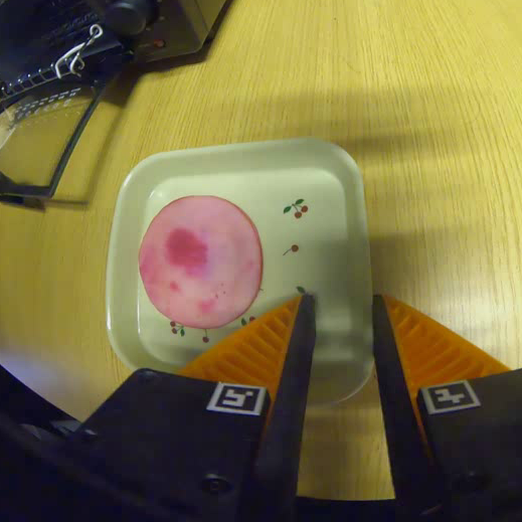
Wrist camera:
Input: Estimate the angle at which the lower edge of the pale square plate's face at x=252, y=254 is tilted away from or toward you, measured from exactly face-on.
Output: 8° toward
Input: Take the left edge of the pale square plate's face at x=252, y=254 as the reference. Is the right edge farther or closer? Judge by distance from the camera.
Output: closer
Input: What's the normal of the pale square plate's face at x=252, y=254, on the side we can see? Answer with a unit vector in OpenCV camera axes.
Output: [-0.32, -0.12, -0.94]
